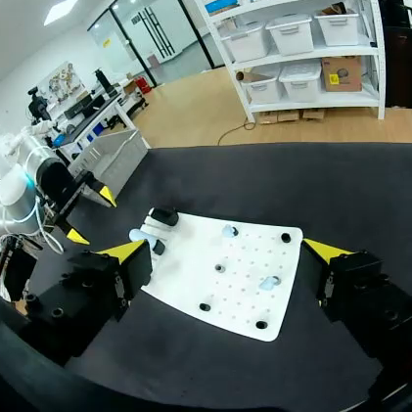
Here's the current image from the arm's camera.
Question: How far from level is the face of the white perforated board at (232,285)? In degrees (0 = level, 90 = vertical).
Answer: 0 deg

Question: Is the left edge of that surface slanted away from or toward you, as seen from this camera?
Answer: away

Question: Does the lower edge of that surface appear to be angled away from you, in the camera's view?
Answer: no

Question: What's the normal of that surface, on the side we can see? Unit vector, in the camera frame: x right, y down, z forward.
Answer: x=-0.44, y=-0.54, z=-0.72

